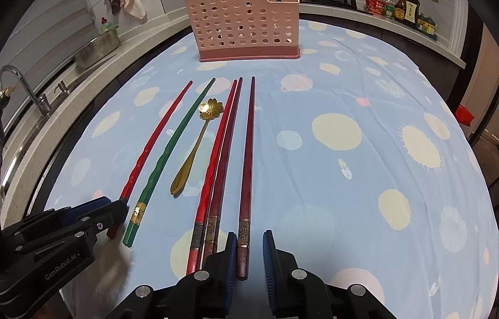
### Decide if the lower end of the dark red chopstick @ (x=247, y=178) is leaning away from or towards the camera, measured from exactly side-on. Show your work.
Ends: lower (x=241, y=280); upper (x=253, y=76)
Axis, upper to lower (right, down, forward): (-0.04, 0.77, -0.63)
Result: towards

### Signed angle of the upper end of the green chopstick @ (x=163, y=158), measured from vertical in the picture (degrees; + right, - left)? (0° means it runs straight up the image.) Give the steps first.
Ends: upper (x=215, y=78); lower (x=126, y=246)
Result: 28

